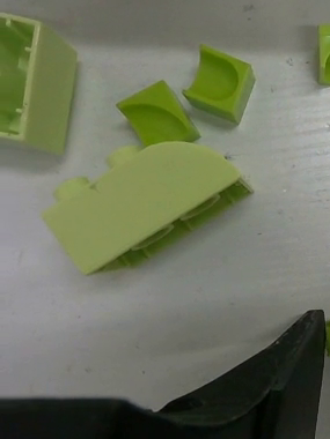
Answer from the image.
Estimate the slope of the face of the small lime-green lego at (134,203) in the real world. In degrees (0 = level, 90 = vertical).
1 degree

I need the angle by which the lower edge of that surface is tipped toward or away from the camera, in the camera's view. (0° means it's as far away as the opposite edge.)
toward the camera by 4 degrees

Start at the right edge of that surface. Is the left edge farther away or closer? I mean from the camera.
farther away

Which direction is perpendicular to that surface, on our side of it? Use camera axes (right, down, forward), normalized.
[-0.28, -0.03, -0.96]

